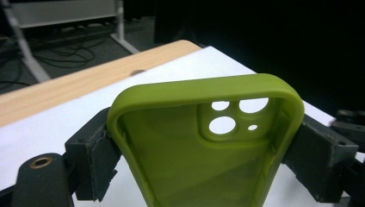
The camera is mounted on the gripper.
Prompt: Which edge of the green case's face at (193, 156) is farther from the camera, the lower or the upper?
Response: Lower

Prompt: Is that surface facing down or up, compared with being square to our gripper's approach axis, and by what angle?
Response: Down by 14 degrees

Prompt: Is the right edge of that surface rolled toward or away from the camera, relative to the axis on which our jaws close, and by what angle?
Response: Away by 2 degrees

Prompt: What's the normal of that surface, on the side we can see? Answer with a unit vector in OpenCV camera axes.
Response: x=0.03, y=0.54, z=-0.84

